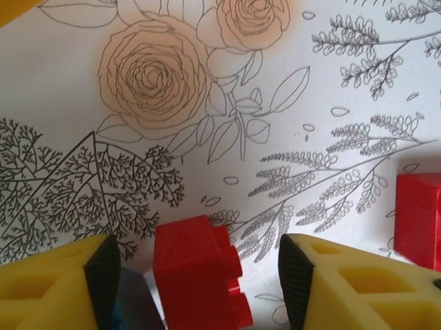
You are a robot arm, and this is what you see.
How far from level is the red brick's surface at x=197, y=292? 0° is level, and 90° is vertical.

3 degrees.

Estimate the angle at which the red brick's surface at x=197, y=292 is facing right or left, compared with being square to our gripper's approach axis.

Right by 3 degrees.

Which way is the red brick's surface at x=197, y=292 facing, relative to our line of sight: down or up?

Down.

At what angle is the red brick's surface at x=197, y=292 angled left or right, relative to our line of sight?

Right by 3 degrees.

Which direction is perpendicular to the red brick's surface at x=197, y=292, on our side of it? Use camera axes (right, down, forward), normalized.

(0.12, 0.18, -0.98)

